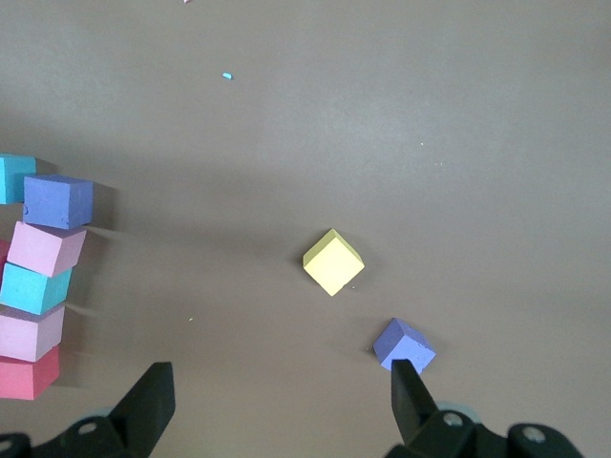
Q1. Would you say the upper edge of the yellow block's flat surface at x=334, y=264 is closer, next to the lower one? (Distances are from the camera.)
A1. Yes

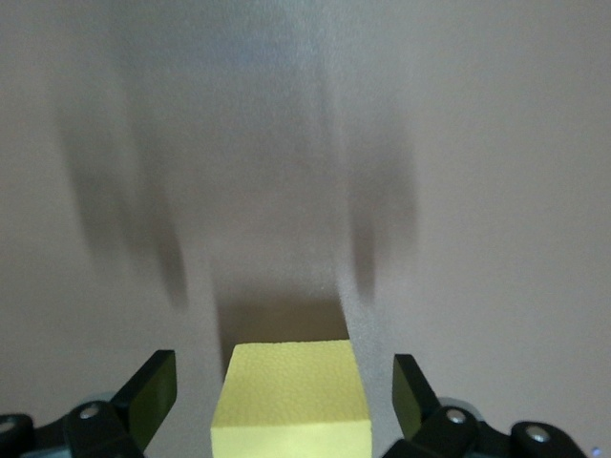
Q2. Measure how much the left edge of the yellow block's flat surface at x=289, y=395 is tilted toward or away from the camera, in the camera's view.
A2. 4 deg away

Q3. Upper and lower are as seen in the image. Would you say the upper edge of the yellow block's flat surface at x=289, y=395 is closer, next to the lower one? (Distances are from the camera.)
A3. No

